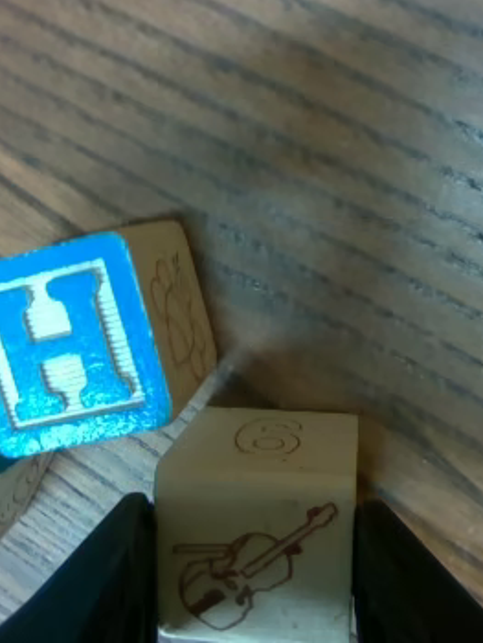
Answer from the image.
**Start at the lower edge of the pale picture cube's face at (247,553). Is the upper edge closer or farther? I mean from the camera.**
Closer

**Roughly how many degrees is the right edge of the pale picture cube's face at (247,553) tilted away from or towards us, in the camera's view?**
Towards us by 6°

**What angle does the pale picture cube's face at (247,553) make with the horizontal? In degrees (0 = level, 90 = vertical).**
6°

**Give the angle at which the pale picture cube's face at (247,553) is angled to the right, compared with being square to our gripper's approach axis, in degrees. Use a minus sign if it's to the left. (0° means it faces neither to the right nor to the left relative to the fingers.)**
-3

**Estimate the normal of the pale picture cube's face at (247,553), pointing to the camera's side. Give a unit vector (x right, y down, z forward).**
x=-0.10, y=0.13, z=-0.99

